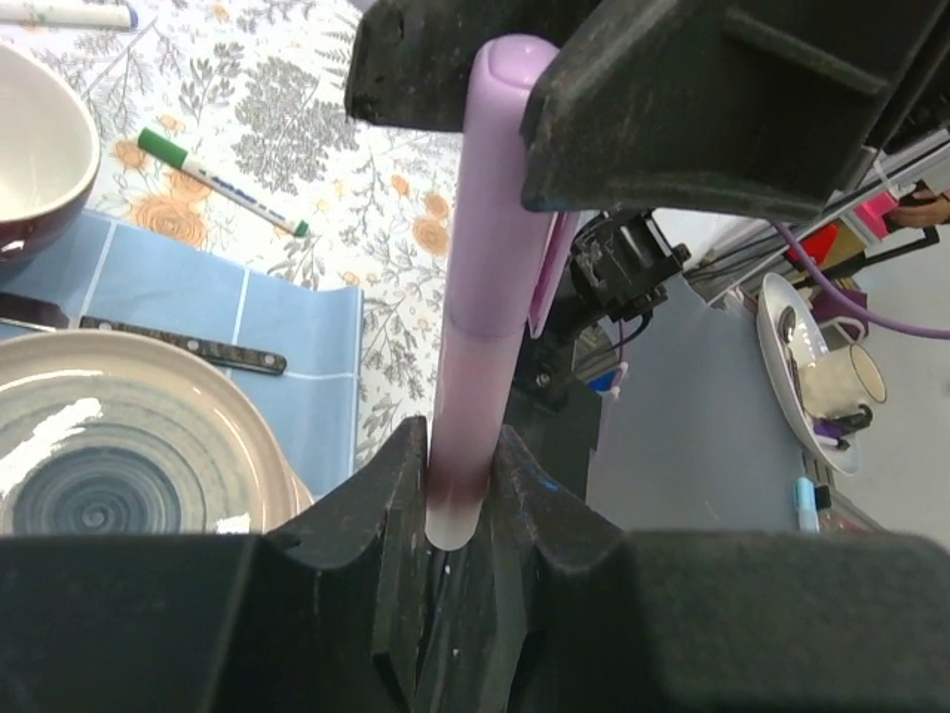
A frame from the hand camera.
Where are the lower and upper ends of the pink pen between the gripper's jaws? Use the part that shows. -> (451,549) and (515,35)
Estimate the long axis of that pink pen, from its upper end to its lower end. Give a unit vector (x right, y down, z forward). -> (-0.08, 0.68, 0.73)
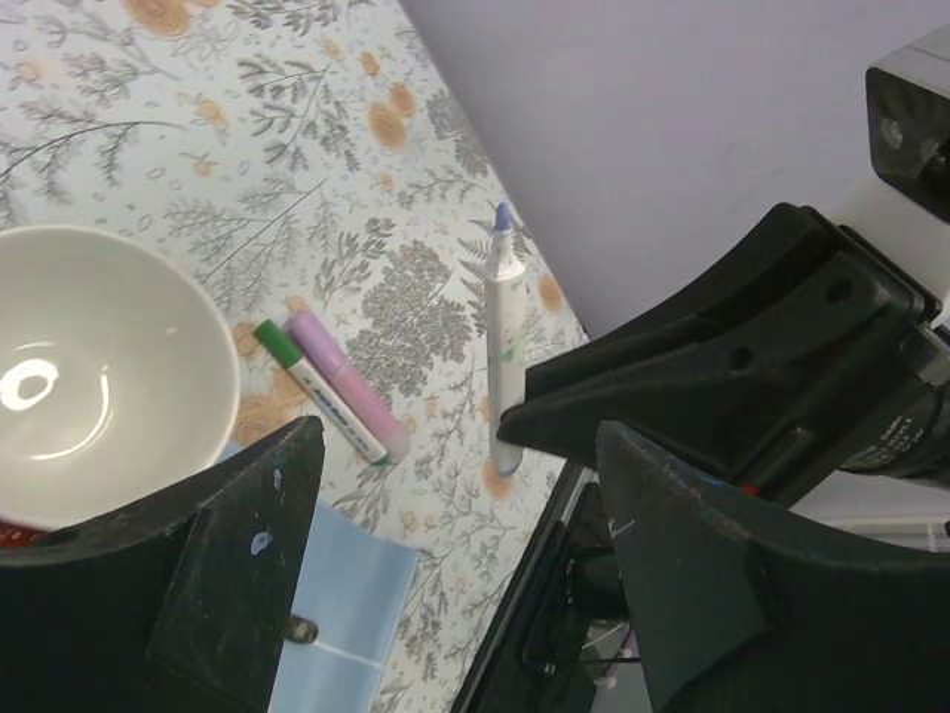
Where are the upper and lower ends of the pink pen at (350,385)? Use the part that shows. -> (293,314) and (406,455)
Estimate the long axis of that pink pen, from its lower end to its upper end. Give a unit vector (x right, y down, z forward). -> (-0.51, -0.76, -0.41)
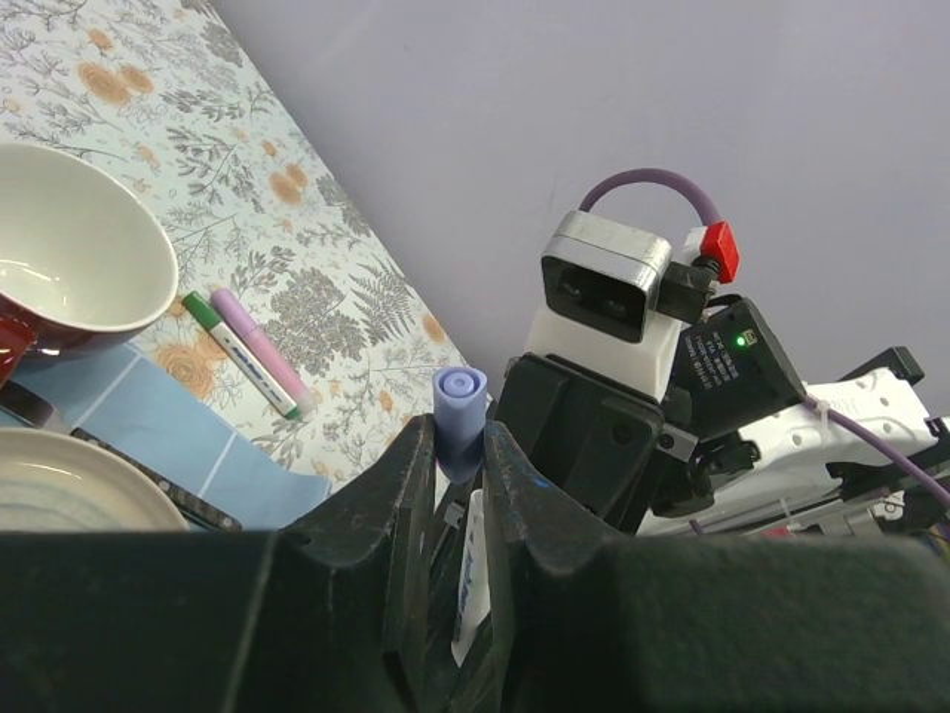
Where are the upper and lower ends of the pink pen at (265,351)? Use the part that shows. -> (215,291) and (313,409)
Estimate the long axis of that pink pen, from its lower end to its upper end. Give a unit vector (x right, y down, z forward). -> (-0.55, -0.78, -0.29)
